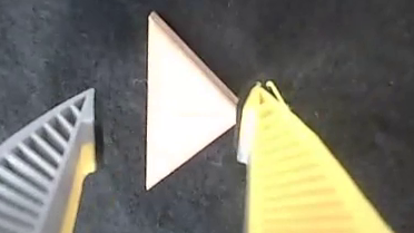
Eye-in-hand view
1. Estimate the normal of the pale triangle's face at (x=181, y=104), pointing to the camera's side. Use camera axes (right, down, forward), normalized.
[0.04, 0.50, -0.87]
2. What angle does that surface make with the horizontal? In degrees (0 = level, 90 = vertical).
2 degrees.
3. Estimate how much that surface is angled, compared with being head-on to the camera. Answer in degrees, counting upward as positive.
-28
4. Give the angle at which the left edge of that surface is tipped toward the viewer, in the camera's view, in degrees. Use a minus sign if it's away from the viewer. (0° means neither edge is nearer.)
0
